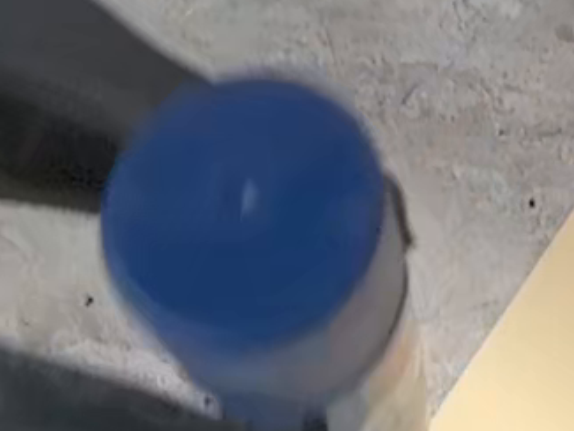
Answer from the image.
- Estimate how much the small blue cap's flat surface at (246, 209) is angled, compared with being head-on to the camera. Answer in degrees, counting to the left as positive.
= 13
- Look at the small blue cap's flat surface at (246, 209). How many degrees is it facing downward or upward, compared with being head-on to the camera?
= up by 14°
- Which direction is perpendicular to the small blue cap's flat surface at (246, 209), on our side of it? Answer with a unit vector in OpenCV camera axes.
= x=-0.19, y=-0.23, z=-0.95
